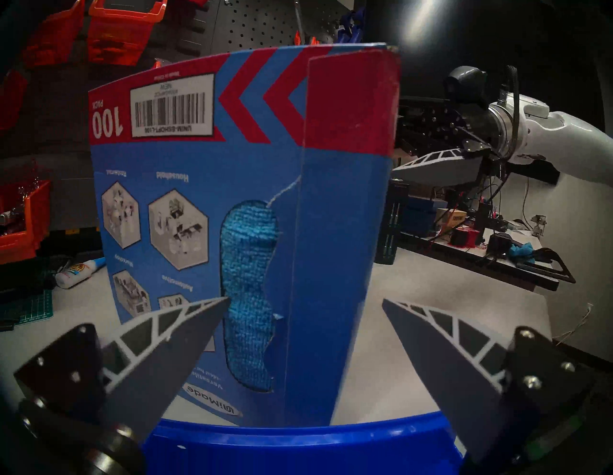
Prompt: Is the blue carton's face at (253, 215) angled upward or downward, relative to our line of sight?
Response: down

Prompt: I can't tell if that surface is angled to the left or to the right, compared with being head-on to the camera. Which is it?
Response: left

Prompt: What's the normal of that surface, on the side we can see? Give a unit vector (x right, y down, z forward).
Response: [-0.33, 0.27, -0.90]

